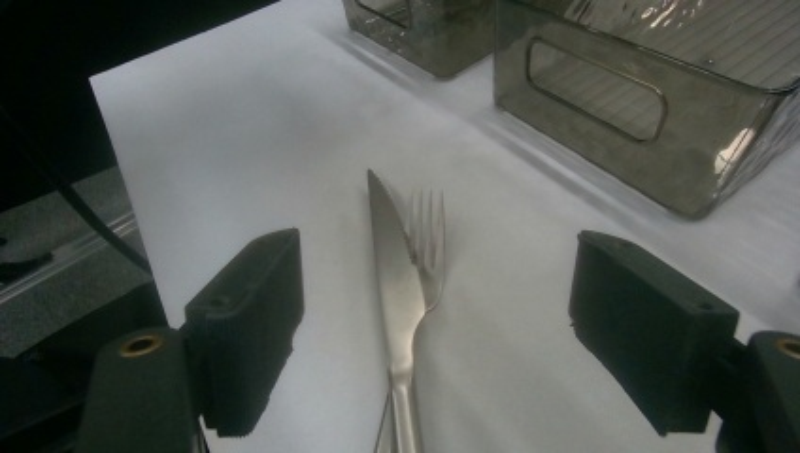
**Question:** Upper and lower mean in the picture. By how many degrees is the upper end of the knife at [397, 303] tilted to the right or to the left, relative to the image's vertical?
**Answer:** 6 degrees left

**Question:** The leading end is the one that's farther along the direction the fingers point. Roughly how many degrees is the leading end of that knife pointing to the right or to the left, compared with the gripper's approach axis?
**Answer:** 7 degrees left

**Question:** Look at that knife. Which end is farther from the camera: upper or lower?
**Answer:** upper

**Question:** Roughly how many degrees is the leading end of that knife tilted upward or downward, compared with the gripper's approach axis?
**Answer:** 35 degrees up

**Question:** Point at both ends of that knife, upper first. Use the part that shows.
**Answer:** [383, 169] and [412, 452]

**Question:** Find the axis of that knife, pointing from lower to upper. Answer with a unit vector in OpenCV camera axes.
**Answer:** [-0.10, -0.79, 0.60]

